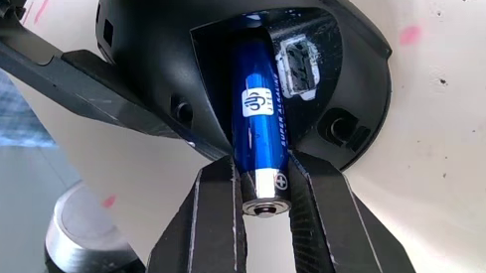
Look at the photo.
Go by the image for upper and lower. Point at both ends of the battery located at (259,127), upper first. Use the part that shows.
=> (252,37) and (265,217)
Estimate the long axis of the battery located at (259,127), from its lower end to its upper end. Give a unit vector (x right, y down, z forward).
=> x=-0.05, y=-0.90, z=0.43
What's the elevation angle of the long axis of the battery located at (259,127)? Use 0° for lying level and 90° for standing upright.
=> 18 deg
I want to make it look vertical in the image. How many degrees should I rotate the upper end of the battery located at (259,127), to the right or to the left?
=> turn it 4 deg right
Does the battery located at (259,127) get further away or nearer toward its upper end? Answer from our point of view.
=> further away
